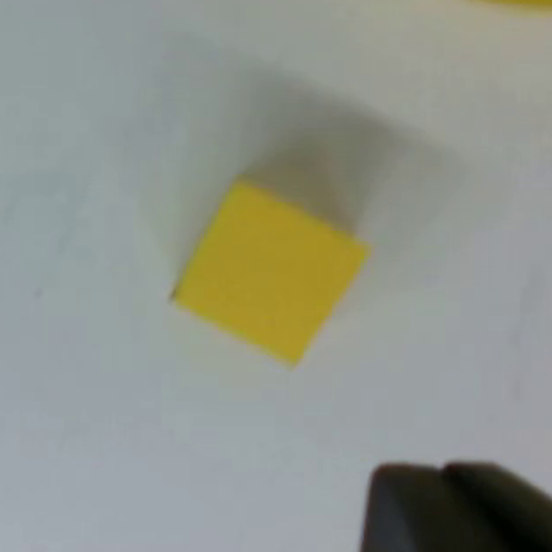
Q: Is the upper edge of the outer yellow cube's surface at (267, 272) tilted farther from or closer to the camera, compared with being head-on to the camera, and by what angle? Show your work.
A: Normal (right, down, forward): (0.04, 0.11, -0.99)
Result: closer to the camera by 6°
